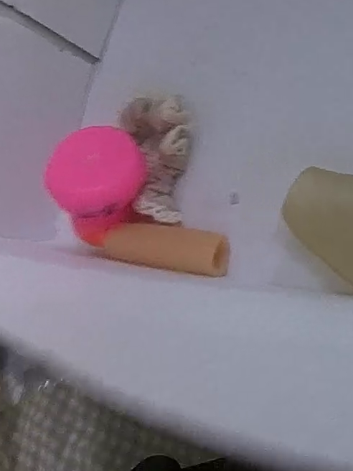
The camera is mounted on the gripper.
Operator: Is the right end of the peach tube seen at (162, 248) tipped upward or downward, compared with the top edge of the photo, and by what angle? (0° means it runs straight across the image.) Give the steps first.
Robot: Ends: right (229, 255); left (95, 240)
Result: Downward by 7°.
